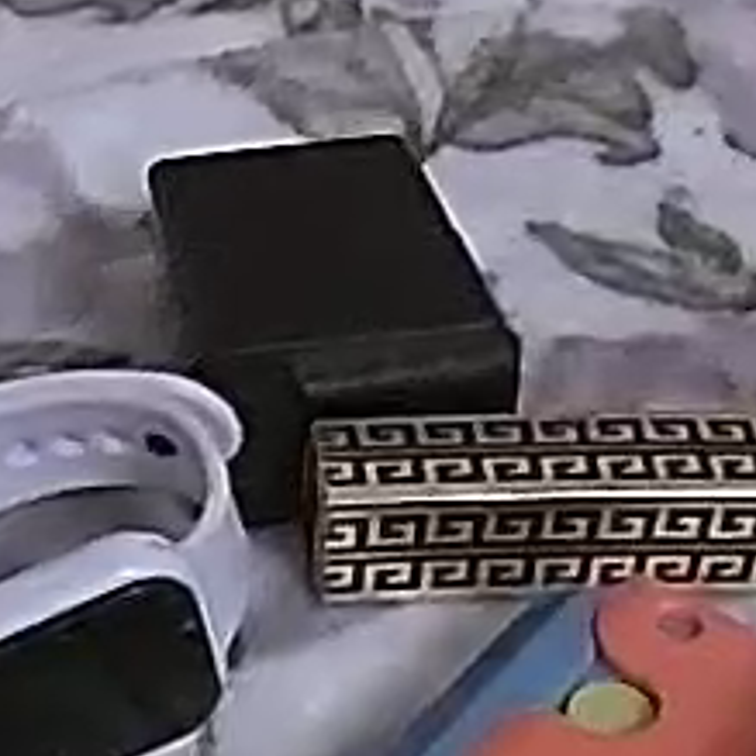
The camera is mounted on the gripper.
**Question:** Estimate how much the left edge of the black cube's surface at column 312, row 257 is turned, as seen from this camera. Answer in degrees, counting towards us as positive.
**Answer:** -3

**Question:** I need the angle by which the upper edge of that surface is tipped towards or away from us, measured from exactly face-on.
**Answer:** Away from us by 56 degrees.

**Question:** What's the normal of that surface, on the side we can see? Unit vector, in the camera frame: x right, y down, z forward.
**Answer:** [0.00, -0.79, -0.61]

